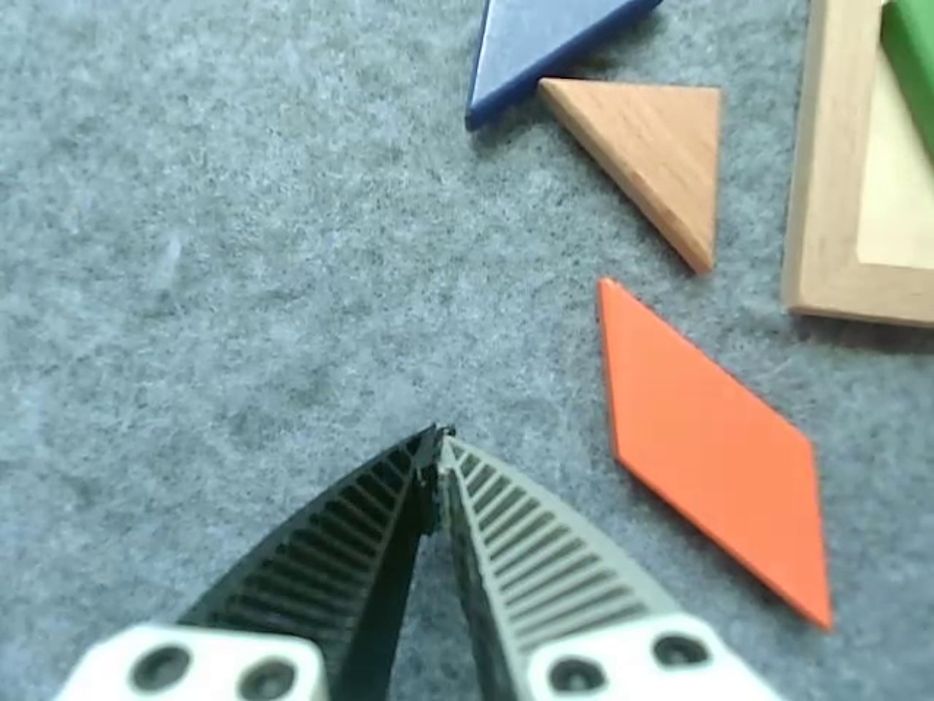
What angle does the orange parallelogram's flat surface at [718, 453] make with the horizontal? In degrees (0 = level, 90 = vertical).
1 deg
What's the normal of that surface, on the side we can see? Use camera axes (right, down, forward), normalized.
(-0.04, -0.07, -1.00)
